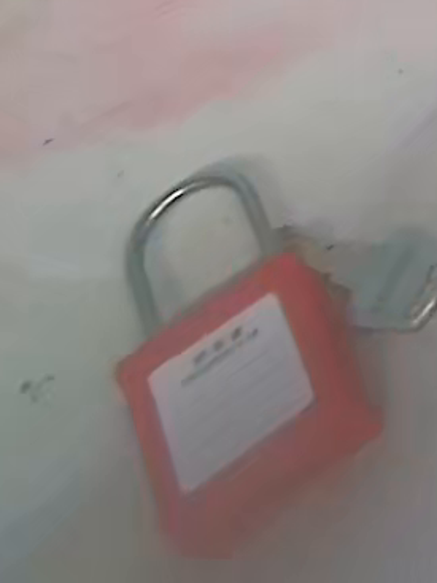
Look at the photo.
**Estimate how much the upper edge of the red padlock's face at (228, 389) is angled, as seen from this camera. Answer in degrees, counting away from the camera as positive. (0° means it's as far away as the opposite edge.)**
22

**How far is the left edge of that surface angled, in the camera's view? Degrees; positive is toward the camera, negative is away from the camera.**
-27

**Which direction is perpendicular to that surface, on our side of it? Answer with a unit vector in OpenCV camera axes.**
(-0.43, -0.39, -0.81)

